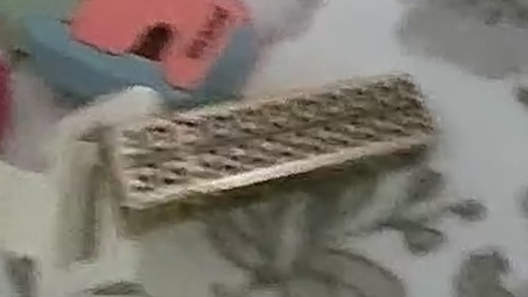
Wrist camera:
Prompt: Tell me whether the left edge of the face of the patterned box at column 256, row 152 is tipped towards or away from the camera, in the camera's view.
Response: Towards

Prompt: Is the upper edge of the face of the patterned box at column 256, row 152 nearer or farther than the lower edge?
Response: Farther

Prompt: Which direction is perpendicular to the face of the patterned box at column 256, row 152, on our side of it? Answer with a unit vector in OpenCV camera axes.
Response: (0.23, -0.47, -0.85)

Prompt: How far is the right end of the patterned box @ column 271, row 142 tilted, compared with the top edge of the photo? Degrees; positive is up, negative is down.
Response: 14

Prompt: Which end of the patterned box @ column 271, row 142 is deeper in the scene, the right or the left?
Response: Right

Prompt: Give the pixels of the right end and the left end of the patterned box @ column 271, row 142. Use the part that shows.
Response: column 432, row 105 and column 113, row 183

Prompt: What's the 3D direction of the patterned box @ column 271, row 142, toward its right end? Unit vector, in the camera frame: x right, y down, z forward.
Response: (0.91, -0.21, 0.36)

